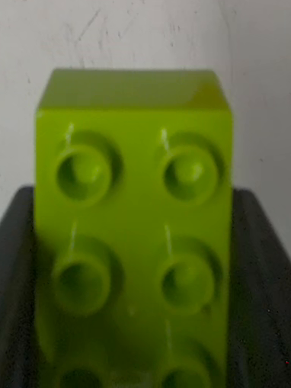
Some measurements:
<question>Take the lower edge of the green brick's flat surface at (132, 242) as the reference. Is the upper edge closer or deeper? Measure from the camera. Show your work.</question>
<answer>Normal (right, down, forward): x=0.05, y=0.44, z=-0.90
Result: Closer.</answer>
